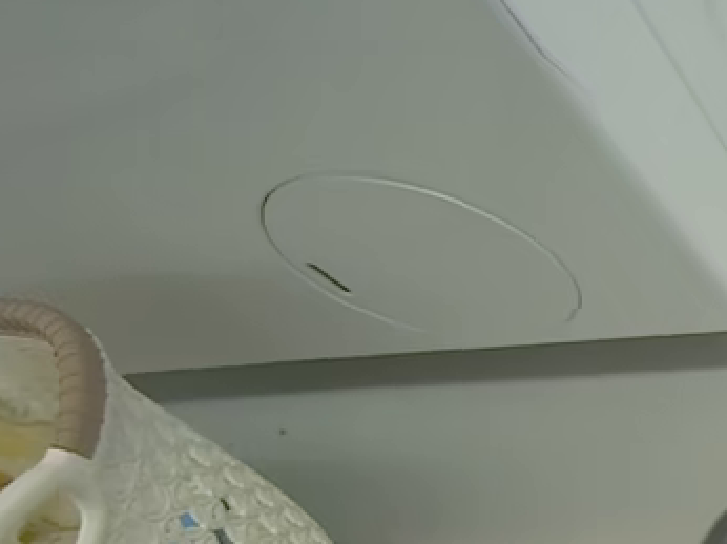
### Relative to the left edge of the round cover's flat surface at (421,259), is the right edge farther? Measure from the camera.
no

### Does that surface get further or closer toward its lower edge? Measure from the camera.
further

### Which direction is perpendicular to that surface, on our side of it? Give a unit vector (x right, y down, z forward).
(-0.30, 0.85, -0.44)

